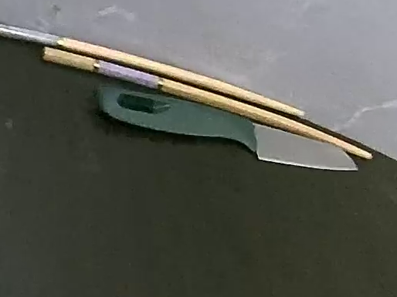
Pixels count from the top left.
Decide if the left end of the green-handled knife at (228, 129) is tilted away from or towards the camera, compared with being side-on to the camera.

towards the camera

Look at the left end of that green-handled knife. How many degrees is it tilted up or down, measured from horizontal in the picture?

16° up

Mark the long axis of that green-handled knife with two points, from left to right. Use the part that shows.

(97, 96) and (356, 169)

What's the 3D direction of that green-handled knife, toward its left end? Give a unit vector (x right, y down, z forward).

[-0.84, -0.19, -0.51]

